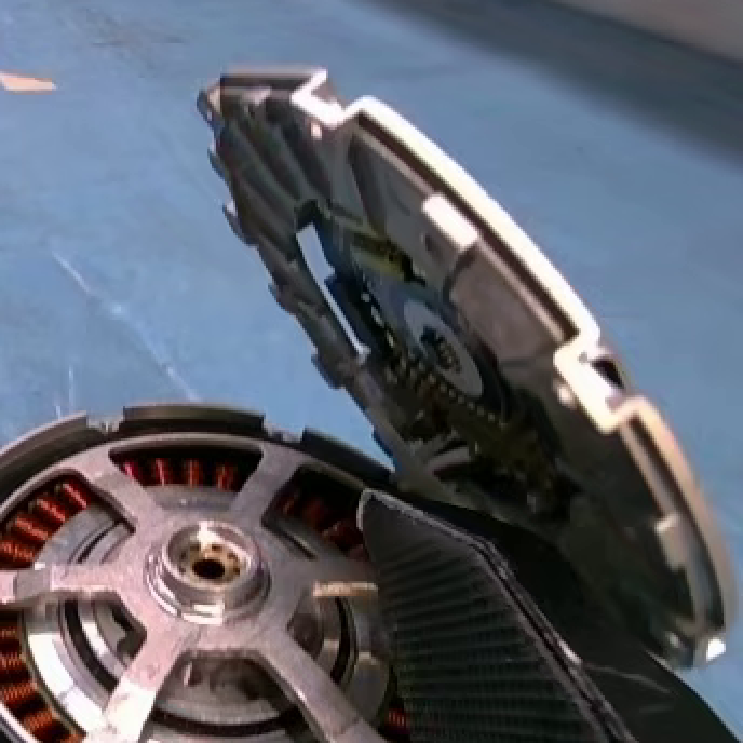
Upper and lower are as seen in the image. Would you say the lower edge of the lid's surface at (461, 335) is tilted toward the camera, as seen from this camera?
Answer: No.
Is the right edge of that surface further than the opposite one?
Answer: No.
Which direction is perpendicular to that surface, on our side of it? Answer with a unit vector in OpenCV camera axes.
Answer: x=-0.81, y=0.50, z=-0.31
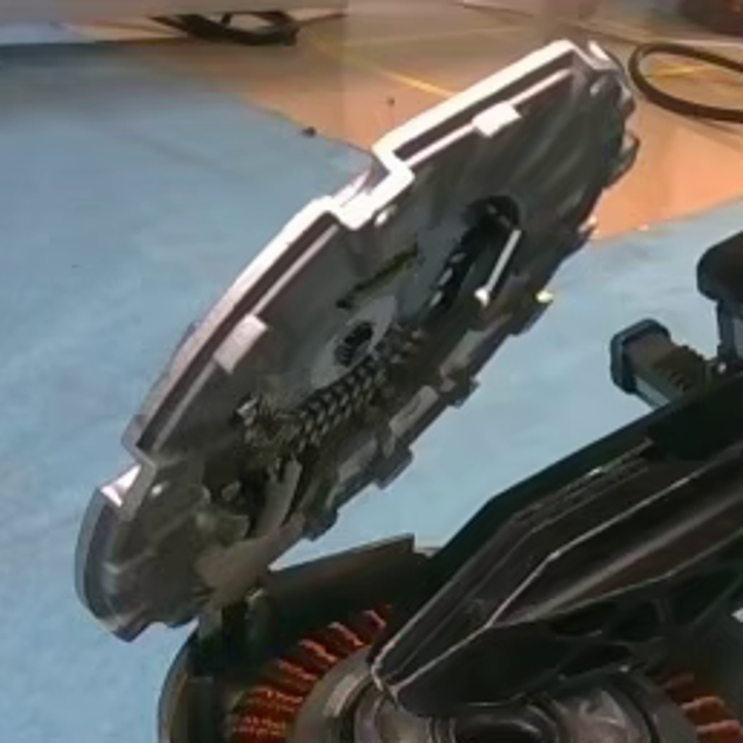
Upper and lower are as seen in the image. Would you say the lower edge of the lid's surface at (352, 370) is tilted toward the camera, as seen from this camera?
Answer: No.
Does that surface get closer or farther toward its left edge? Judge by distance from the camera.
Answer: Closer.
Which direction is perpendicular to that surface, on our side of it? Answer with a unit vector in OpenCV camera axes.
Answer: x=0.67, y=0.61, z=-0.42
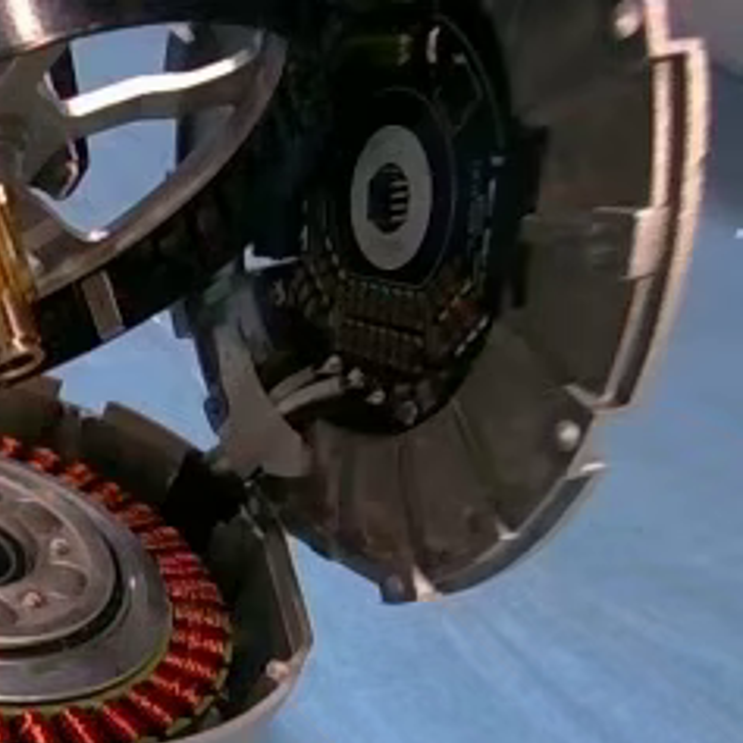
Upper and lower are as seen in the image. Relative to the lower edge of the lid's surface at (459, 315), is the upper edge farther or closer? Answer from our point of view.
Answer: Closer.
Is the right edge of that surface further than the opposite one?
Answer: No.
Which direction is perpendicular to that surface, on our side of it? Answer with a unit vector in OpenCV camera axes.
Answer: x=-0.82, y=0.11, z=-0.57
